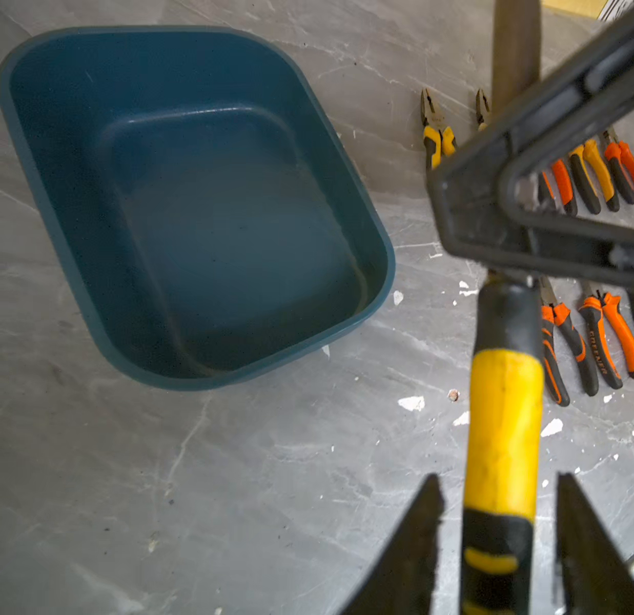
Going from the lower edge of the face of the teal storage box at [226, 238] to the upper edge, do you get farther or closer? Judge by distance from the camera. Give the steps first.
Normal (right, down, forward): [-0.04, -0.33, -0.94]
Result: Farther.
